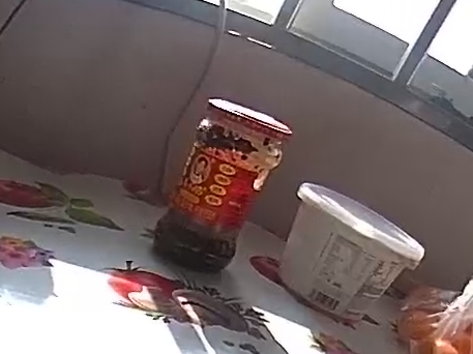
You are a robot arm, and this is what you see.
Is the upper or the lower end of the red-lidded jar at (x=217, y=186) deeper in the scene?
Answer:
the lower end
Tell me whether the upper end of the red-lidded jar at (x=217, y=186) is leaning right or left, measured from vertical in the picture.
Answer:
right
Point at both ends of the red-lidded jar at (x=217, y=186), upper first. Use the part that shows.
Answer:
(x=256, y=110) and (x=180, y=265)
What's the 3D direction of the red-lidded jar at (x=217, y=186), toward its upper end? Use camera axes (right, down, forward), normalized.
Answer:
(0.42, -0.89, -0.19)
